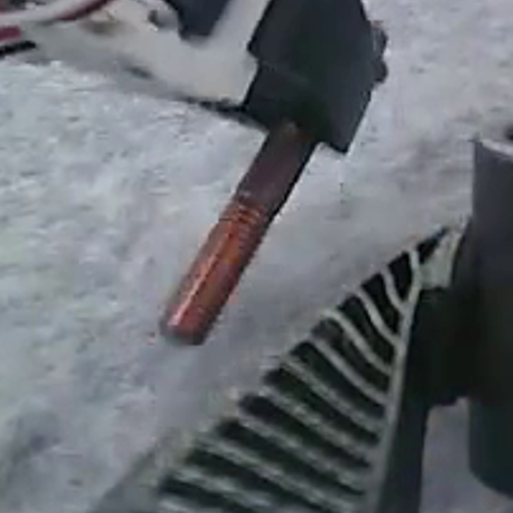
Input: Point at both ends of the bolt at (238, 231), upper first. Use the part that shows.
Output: (297, 129) and (176, 341)
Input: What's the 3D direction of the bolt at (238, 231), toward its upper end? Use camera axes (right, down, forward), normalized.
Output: (0.46, -0.89, 0.08)
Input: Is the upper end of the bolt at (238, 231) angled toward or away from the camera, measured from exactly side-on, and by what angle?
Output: Away by 5 degrees
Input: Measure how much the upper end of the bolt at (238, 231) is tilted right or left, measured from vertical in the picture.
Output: Right by 30 degrees
